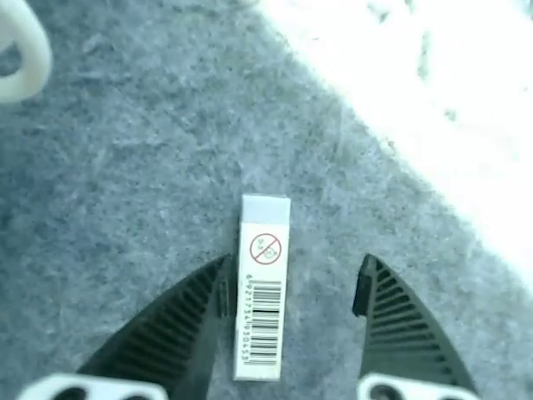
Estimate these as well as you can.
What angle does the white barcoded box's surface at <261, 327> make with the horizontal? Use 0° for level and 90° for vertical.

6 degrees

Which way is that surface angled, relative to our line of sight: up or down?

Down

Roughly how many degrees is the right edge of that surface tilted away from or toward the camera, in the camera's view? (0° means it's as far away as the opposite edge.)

6 degrees away from the camera

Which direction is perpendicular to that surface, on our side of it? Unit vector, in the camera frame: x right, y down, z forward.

[0.11, 0.18, -0.98]

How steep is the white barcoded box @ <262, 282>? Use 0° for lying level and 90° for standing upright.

1 degree

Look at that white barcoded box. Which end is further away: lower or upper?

The lower end

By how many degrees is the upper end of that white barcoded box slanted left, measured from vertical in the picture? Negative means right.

-4

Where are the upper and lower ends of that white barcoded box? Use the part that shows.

<268, 195> and <256, 380>

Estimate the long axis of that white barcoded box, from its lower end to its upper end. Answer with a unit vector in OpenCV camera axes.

[0.06, -0.99, -0.10]

